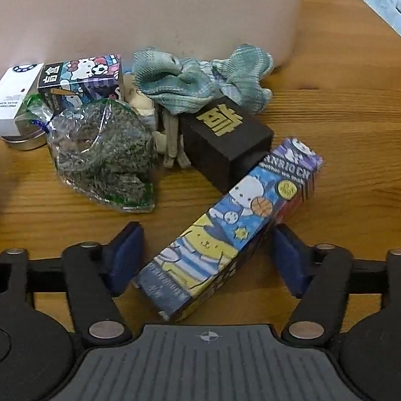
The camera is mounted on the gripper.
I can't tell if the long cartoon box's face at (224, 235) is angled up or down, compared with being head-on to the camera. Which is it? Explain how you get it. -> Normal (right, down, forward): [0.02, -0.53, -0.85]
Result: Up
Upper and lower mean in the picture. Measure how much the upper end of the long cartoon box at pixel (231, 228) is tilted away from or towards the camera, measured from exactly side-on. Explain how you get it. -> Ends: upper (308, 145); lower (151, 306)
Axis, lower to upper (right, down, forward): [0.68, -0.62, 0.40]
Result: 27 degrees away from the camera
